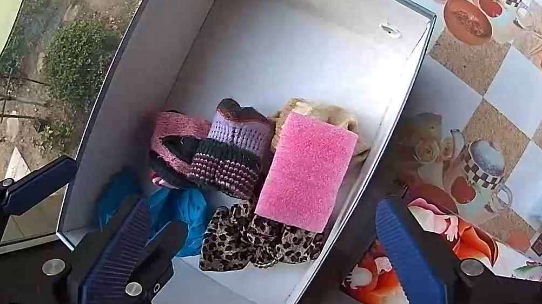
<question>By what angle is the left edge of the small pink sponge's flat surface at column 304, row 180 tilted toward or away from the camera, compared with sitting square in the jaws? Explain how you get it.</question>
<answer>Normal (right, down, forward): x=-0.20, y=0.18, z=-0.96
Line between the fingertips: x=1.00, y=0.00, z=0.03
Result: 13 deg away from the camera</answer>
